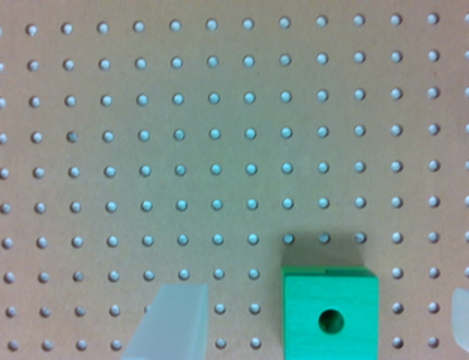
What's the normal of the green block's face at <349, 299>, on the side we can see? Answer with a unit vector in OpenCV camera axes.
[-0.01, 0.06, -1.00]
